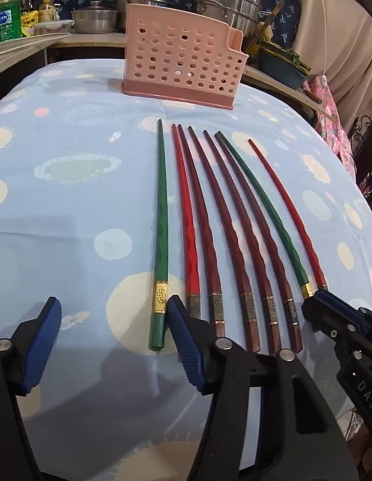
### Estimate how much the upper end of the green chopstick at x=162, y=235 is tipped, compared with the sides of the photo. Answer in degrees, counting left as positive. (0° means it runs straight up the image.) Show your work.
Ends: upper x=159, y=119; lower x=155, y=351
Result: -1

